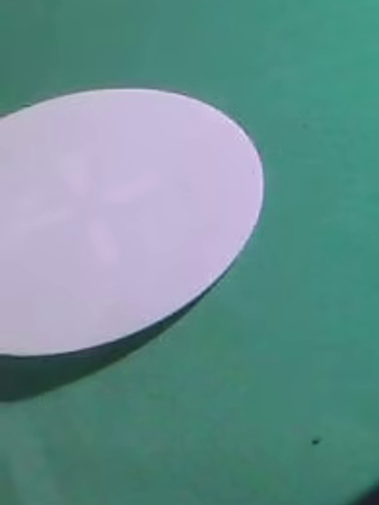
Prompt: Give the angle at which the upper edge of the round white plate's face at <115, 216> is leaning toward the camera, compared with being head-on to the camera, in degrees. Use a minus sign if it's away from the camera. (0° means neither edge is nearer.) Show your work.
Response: Normal (right, down, forward): (-0.24, -0.58, -0.78)
Result: -40

